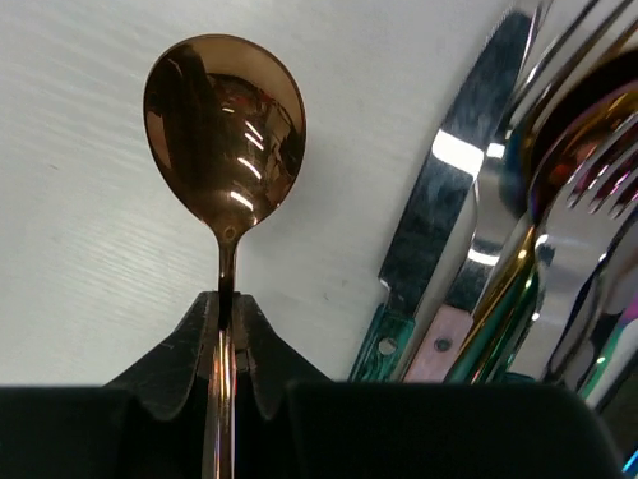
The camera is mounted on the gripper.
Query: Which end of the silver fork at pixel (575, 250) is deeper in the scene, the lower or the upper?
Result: lower
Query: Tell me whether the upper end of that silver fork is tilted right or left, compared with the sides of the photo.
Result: right
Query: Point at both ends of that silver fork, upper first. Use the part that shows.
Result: (628, 113) and (526, 377)
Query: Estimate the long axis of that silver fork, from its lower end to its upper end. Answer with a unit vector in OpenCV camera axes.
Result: (0.19, -0.93, -0.31)
